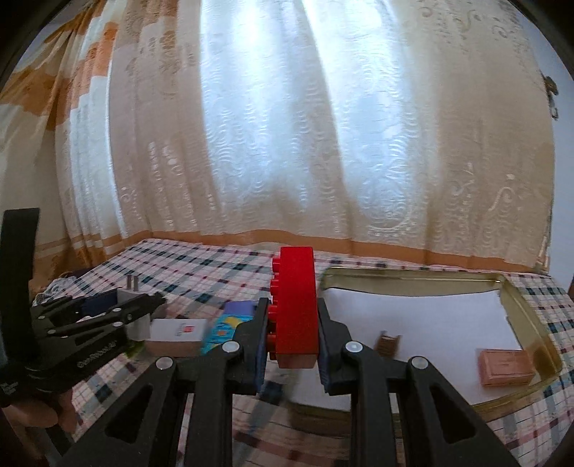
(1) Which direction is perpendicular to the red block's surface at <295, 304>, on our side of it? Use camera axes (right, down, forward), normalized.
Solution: (-0.06, -0.72, -0.69)
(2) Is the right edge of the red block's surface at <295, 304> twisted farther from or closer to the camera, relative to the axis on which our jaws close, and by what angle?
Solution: 3° closer to the camera.
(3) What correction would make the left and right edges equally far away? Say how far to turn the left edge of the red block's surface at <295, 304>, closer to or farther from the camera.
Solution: Turn it 2° closer to the camera.
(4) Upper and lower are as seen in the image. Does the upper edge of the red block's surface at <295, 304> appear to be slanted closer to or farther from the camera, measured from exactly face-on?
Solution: Farther from the camera.
